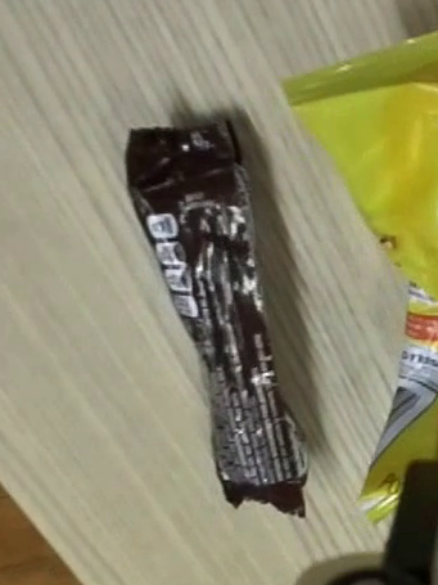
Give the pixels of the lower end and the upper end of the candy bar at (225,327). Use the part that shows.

(278,522) and (168,119)

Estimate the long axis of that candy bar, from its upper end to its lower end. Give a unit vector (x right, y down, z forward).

[0.22, 0.91, 0.36]

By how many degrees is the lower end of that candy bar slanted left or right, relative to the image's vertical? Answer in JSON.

{"direction": "right", "degrees": 15}

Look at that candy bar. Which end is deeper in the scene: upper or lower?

Lower

